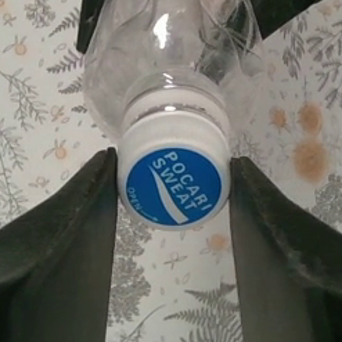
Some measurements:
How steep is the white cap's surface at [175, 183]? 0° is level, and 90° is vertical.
41°
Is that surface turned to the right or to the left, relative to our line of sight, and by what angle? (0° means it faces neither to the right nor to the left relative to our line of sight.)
2° right
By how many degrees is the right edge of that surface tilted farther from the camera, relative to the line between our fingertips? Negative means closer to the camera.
3
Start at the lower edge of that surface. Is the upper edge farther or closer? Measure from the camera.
Closer
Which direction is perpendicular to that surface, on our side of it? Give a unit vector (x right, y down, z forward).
(0.03, 0.53, -0.85)
